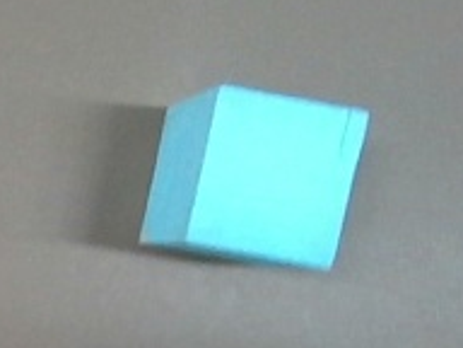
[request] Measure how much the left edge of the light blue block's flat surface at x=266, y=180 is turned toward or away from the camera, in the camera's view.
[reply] toward by 24°
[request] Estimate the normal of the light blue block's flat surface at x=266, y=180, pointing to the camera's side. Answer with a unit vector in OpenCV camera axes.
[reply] x=0.38, y=-0.07, z=-0.92
